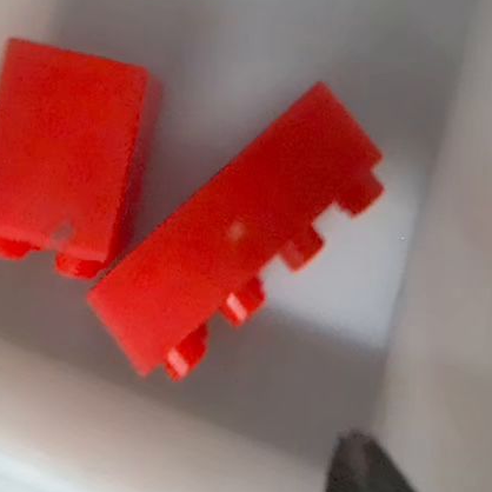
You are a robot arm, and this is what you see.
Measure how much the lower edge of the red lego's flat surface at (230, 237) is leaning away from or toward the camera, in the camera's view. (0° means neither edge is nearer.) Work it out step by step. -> Normal (right, down, forward): (0.01, 0.12, -0.99)
Result: 6 degrees away
